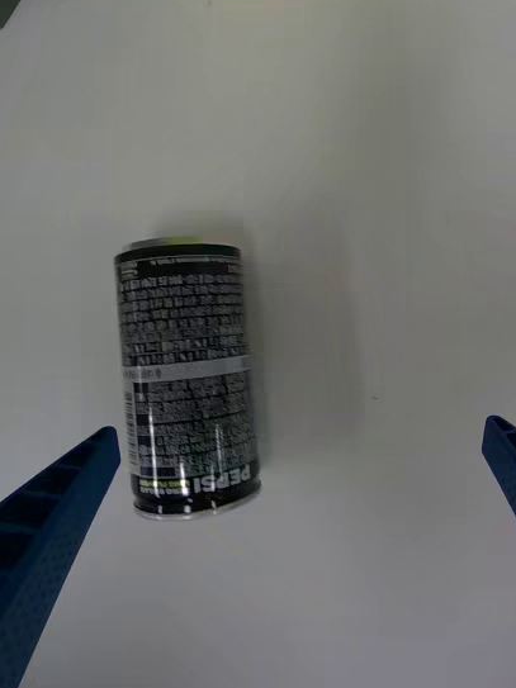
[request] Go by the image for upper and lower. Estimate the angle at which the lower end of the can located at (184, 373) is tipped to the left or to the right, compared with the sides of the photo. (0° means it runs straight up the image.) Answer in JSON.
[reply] {"direction": "right", "degrees": 6}
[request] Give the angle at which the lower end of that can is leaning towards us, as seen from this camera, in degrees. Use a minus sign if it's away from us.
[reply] -3
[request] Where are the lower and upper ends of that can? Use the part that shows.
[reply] (198, 516) and (172, 238)
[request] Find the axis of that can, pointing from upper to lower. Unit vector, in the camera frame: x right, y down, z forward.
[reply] x=0.11, y=0.99, z=0.01
